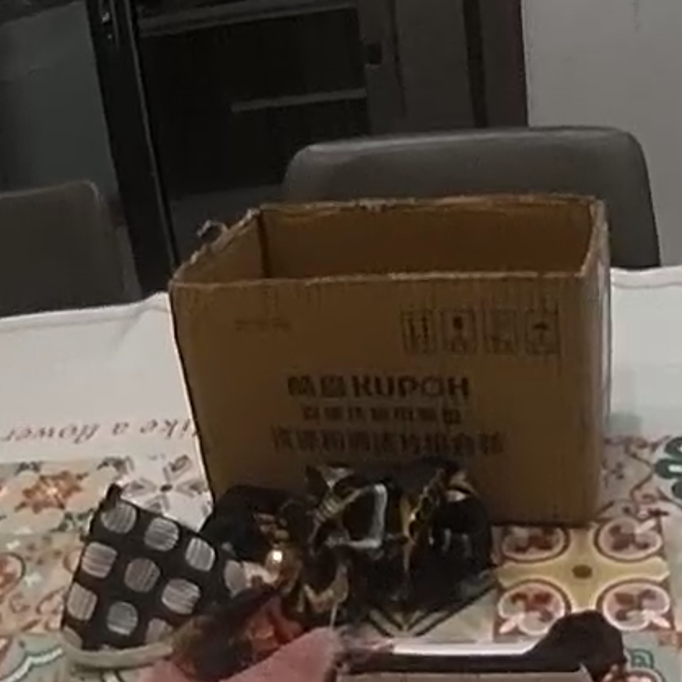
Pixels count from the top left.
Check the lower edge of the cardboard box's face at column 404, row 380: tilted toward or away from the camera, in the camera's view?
Away
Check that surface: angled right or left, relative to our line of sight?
Left
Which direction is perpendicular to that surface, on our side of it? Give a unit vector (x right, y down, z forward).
x=-0.30, y=0.44, z=-0.85
